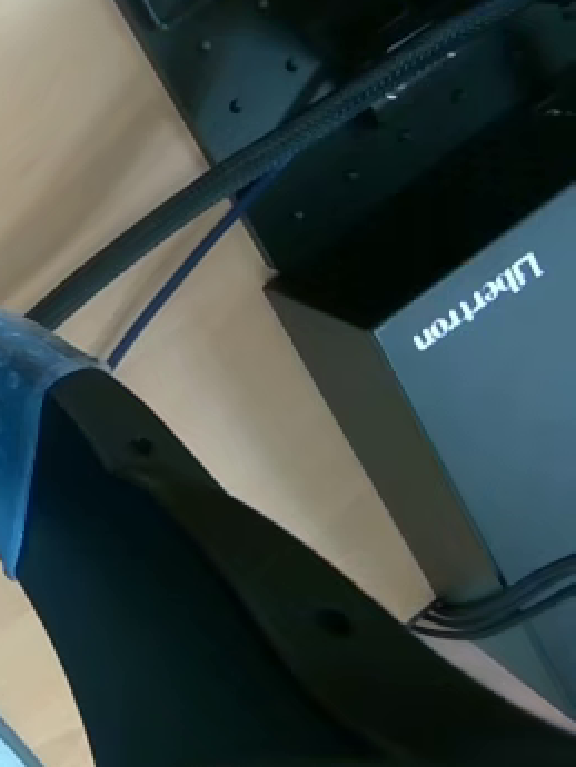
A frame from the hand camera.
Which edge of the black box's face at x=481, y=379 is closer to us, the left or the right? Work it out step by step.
Normal (right, down, forward): (0.52, 0.32, -0.79)
Result: left
